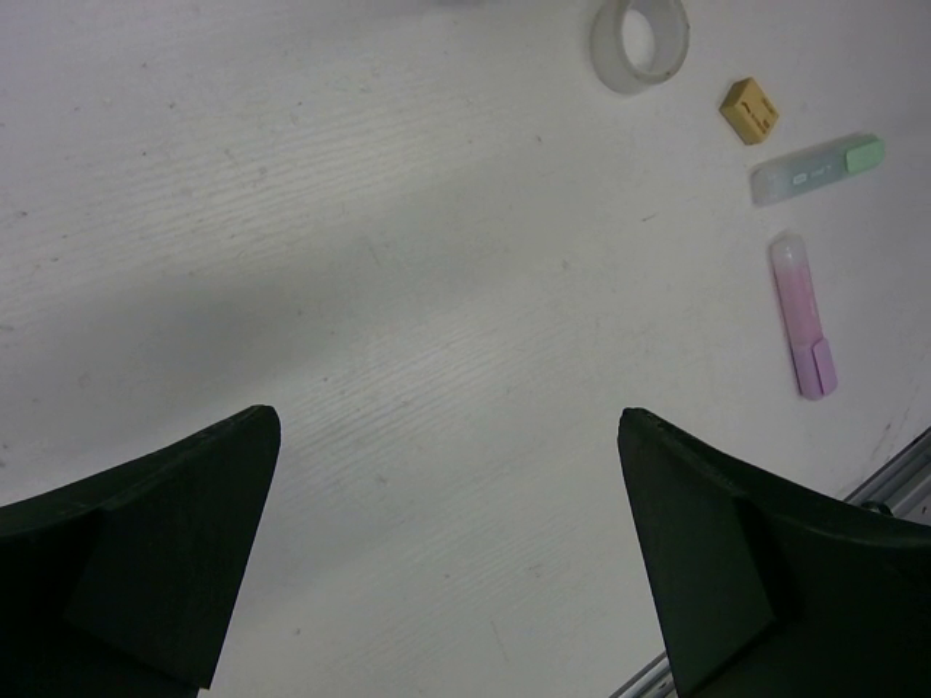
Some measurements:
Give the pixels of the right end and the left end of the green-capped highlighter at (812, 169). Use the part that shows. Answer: (883, 145) and (749, 190)
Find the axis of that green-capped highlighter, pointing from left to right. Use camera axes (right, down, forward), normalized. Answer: [0.87, -0.34, 0.36]
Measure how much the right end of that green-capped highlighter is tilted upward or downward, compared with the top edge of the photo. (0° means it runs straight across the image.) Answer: 19° upward.
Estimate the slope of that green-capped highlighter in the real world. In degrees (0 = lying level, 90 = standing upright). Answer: 1°.
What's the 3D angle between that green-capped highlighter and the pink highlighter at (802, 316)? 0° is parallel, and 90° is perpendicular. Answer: 82°.
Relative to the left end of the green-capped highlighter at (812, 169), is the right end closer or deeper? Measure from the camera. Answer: Deeper.
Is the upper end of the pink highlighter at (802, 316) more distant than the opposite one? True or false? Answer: False.
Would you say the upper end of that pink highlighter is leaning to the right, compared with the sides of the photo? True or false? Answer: False.
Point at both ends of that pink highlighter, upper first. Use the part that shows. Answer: (781, 235) and (822, 398)
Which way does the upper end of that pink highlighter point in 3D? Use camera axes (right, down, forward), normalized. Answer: [-0.39, -0.88, -0.27]
